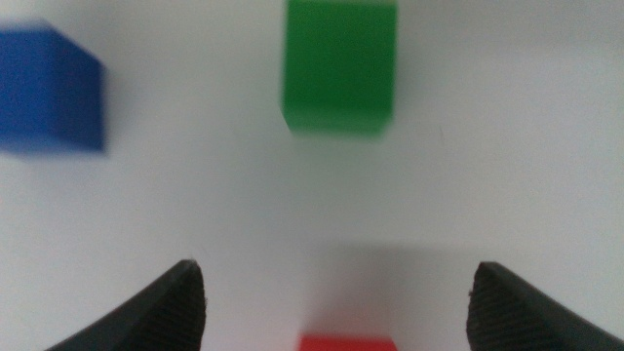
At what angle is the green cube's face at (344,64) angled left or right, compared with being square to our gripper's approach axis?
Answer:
2° left
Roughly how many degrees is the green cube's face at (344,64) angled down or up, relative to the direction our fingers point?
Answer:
19° up
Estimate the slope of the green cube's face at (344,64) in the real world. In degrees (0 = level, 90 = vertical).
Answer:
4°
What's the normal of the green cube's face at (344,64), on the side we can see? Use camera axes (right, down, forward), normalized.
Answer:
x=-0.04, y=0.02, z=-1.00
